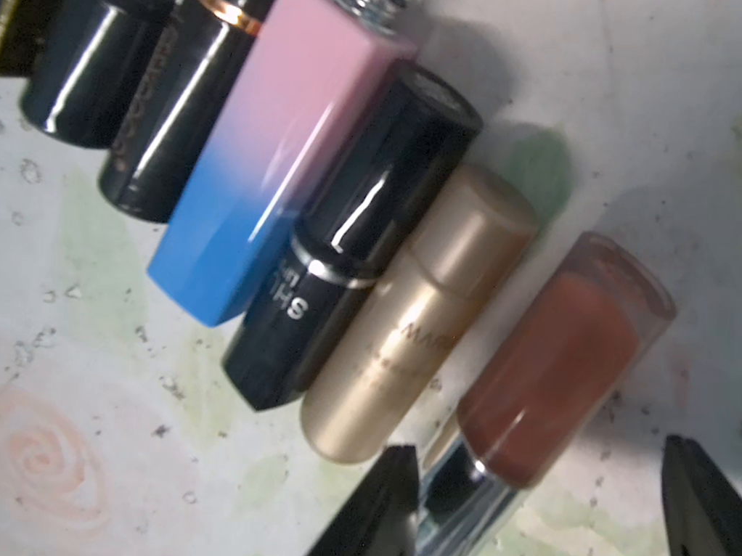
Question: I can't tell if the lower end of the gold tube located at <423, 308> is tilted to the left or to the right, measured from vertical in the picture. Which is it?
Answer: Left

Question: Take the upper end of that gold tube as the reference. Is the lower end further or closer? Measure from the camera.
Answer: Further

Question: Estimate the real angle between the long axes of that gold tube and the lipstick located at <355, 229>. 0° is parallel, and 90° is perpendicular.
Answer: 2°

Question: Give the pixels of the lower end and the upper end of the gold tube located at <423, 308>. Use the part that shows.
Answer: <322, 455> and <508, 185>

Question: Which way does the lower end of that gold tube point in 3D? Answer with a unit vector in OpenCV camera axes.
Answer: [-0.48, 0.72, 0.51]

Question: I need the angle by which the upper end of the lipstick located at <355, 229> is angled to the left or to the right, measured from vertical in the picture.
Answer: 33° right

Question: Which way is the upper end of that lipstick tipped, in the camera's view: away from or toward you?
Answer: Toward

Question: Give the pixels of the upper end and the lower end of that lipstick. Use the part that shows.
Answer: <449, 86> and <242, 401>

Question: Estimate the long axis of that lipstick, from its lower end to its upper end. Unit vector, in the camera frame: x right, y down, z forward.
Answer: [0.49, -0.69, -0.53]

